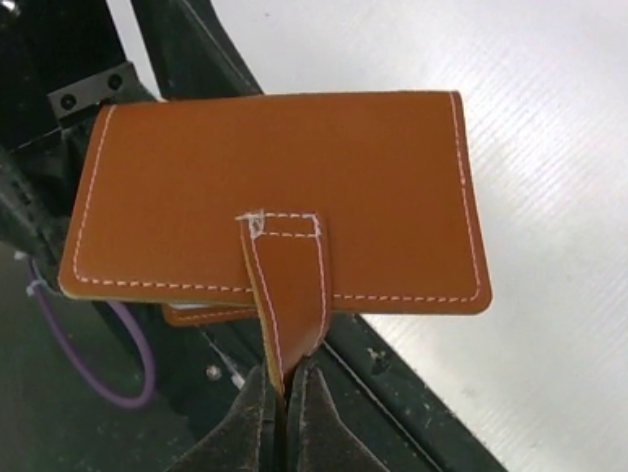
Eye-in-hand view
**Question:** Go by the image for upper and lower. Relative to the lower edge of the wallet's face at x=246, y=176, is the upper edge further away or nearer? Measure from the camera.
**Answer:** Further away

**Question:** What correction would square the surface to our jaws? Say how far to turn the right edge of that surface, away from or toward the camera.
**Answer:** Turn it 3° toward the camera

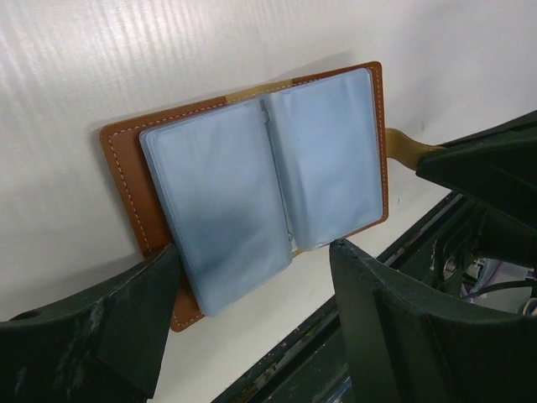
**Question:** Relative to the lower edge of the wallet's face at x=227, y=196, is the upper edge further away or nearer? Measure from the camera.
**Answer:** Nearer

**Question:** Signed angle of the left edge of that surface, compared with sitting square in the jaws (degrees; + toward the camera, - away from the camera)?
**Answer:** 37

